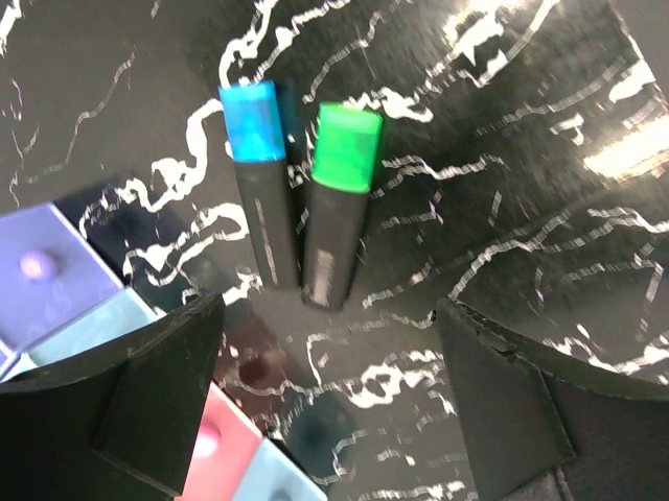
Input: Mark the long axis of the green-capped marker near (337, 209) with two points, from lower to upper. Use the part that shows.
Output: (319, 307) and (355, 107)
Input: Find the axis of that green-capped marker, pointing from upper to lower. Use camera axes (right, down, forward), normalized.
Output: [-0.15, 0.84, 0.53]
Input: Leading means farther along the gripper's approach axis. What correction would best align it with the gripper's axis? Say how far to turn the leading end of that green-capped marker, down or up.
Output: turn it down by 73 degrees
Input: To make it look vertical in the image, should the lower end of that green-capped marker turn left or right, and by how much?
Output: turn it right by 10 degrees
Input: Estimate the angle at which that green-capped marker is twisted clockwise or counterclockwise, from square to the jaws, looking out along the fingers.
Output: clockwise by 9 degrees
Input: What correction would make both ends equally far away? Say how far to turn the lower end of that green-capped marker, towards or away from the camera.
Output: turn it towards the camera by 28 degrees
